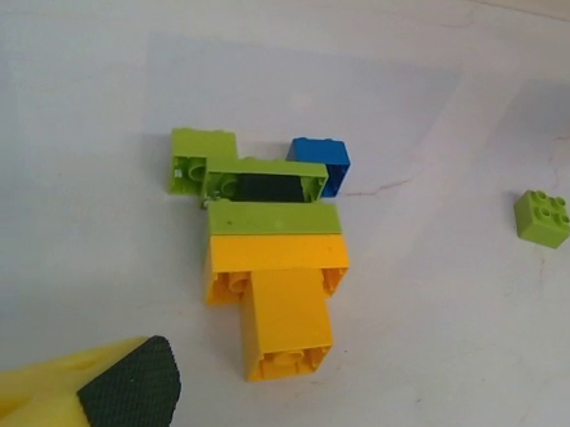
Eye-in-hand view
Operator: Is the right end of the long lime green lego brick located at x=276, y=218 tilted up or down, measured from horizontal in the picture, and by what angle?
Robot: Up by 2 deg.
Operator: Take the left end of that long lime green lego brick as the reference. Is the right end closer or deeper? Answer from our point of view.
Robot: Deeper.
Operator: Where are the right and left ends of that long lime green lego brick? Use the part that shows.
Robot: x=341, y=216 and x=207, y=220
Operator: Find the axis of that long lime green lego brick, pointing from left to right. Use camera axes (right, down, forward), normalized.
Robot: (0.97, -0.02, 0.26)
